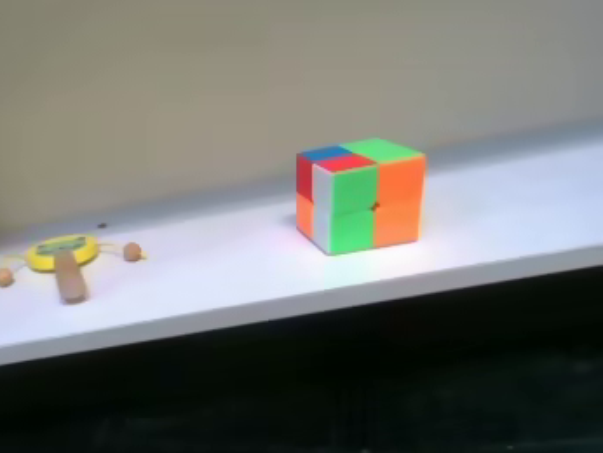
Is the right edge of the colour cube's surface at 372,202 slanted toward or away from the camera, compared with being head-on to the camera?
away

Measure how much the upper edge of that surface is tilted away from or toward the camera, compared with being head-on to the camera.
21° toward

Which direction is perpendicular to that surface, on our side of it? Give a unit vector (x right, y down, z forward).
[0.30, 0.36, -0.88]

